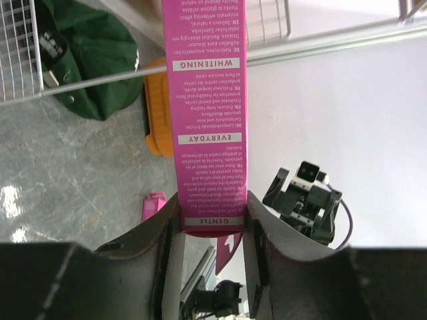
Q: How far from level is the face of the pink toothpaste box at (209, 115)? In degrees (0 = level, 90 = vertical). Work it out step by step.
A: Normal (right, down, forward): x=-0.02, y=0.23, z=-0.97
Up: x=0.96, y=-0.10, z=-0.24
Result: 79°
